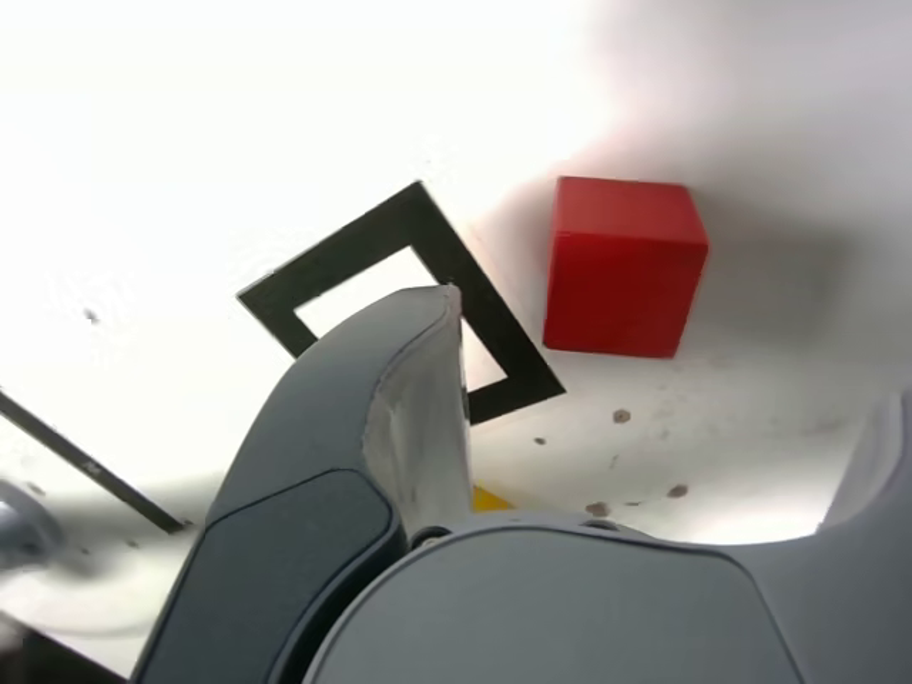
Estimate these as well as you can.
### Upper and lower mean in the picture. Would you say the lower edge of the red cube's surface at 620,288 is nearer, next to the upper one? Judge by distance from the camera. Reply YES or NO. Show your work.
Normal (right, down, forward): (-0.16, 0.60, -0.78)
Result: NO

